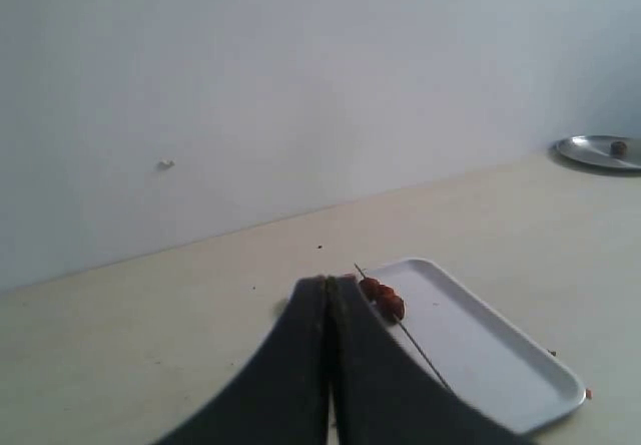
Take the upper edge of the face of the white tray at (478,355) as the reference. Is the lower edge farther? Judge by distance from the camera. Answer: no
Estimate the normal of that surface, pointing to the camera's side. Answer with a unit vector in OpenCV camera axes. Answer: x=-0.05, y=-0.90, z=-0.44
